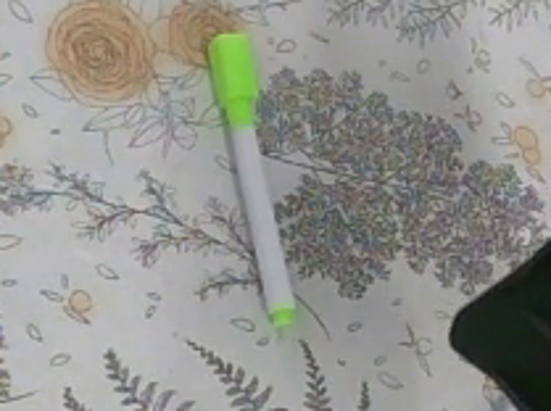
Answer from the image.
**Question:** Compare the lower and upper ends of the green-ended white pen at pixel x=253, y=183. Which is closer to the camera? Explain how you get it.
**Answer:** Ends: upper x=224, y=34; lower x=282, y=328
Axis, lower to upper (right, down, forward): (-0.19, -0.96, 0.21)
Result: The lower end.

